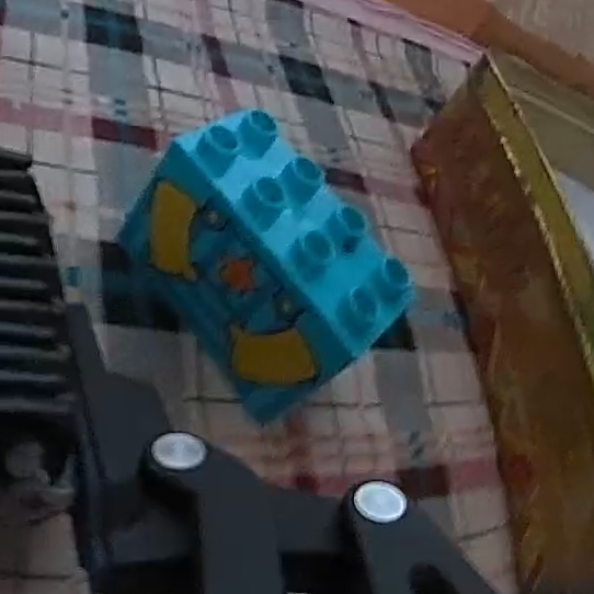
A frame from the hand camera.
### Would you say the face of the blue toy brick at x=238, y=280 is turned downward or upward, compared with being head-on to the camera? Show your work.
Normal (right, down, forward): (-0.51, 0.42, -0.75)
Result: downward

